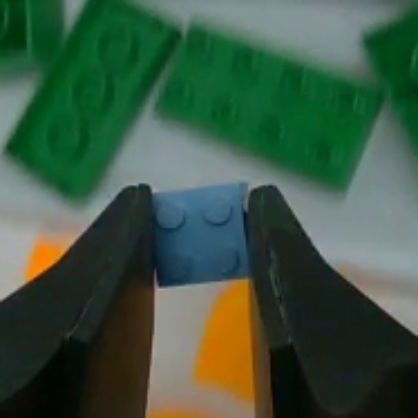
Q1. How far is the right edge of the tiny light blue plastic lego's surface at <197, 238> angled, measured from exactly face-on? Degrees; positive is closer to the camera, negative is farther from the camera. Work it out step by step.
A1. Normal (right, down, forward): x=-0.04, y=-0.09, z=-0.99
Result: 3

